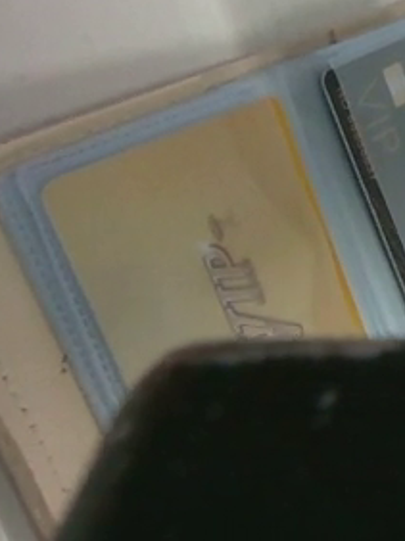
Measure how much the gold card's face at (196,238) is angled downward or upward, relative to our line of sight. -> 8° upward
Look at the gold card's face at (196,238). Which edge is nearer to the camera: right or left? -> the left edge
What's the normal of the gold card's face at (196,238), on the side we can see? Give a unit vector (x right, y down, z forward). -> [0.64, -0.10, -0.76]
